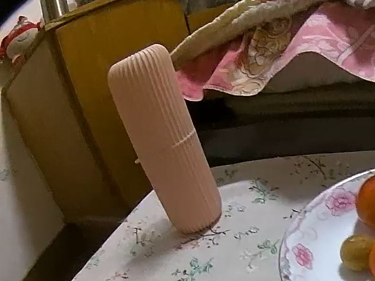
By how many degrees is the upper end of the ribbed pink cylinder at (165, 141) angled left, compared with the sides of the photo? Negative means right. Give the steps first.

Ends: upper (132, 54); lower (206, 227)
Result: 23

